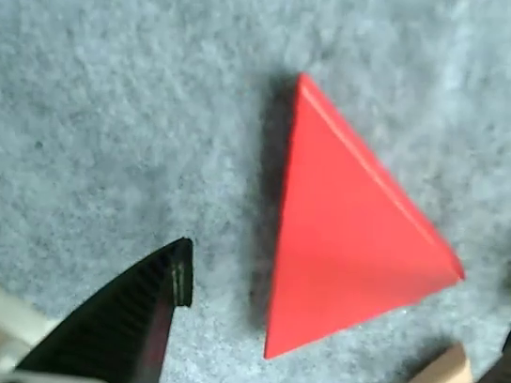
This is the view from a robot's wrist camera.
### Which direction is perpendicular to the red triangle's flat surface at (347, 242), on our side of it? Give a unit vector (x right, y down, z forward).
[-0.12, 0.57, -0.82]

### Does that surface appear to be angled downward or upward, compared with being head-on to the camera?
downward

